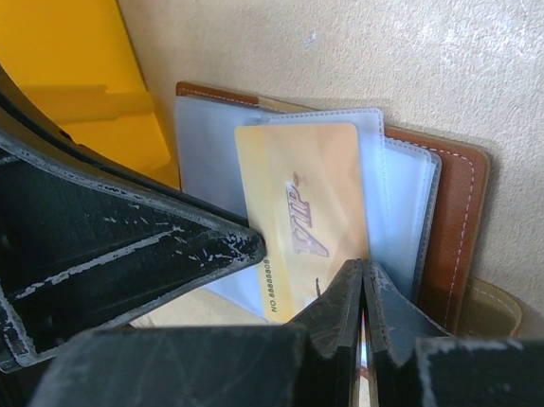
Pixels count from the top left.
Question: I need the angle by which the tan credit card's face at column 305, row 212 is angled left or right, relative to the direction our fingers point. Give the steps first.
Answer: Normal (right, down, forward): x=-0.67, y=0.27, z=-0.69
Fingers: x=0.16, y=-0.73, z=0.66
Result: 33° left

